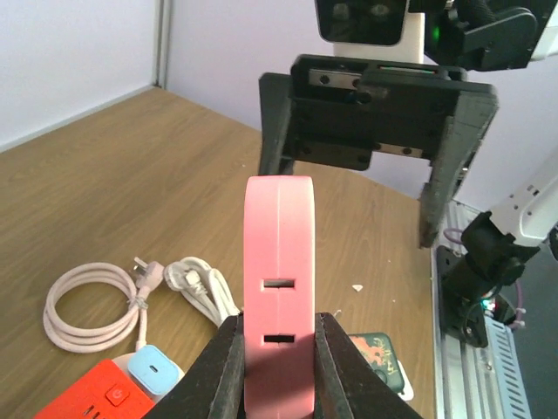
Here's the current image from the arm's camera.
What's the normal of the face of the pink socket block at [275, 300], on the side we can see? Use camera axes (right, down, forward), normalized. x=-0.02, y=-0.06, z=-1.00
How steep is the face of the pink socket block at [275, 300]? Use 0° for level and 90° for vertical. 49 deg
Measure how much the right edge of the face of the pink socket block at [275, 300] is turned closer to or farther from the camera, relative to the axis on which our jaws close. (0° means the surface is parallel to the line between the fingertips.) 1 deg closer to the camera
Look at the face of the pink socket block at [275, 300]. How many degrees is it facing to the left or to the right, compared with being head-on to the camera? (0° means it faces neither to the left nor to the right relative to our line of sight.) 2 deg to the left
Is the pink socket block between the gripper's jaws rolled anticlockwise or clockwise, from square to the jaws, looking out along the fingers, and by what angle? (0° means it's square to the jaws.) 1 deg anticlockwise
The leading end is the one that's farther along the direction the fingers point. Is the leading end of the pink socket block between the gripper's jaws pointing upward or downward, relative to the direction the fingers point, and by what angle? 61 deg upward
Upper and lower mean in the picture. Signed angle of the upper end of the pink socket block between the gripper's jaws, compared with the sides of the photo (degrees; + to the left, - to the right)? 2
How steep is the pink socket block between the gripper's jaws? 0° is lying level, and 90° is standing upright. 43 deg
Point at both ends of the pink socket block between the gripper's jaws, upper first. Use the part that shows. [275, 176] and [282, 418]
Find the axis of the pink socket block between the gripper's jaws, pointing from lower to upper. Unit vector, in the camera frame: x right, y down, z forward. x=-0.03, y=-1.00, z=0.07
